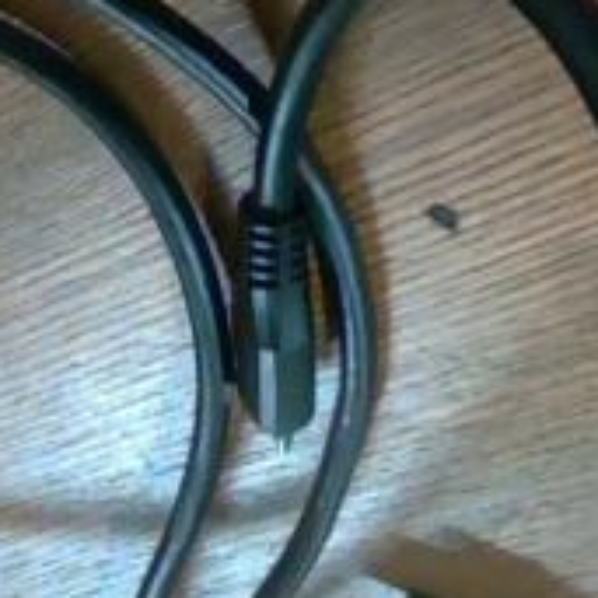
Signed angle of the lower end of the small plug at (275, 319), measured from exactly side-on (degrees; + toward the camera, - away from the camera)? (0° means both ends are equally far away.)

-39

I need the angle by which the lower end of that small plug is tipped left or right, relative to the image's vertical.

2° right.

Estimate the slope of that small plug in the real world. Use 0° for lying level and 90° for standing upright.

1°.

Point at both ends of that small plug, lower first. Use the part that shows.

(279, 446) and (271, 196)

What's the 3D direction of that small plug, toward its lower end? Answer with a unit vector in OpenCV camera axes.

x=0.03, y=0.80, z=0.60

